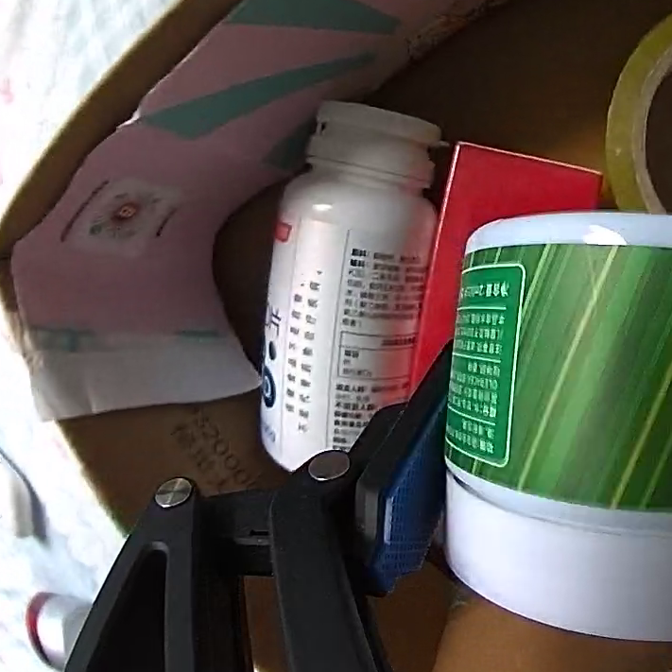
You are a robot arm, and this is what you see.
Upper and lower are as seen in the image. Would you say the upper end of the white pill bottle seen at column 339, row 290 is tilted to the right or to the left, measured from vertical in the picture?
Right
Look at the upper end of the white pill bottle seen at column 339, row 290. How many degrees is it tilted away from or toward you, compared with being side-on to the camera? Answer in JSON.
{"direction": "toward", "degrees": 8}
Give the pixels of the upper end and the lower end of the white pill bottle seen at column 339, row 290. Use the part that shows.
column 385, row 108 and column 313, row 475
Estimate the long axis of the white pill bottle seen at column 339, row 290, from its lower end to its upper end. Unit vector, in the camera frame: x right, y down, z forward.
(0.20, -0.96, -0.21)
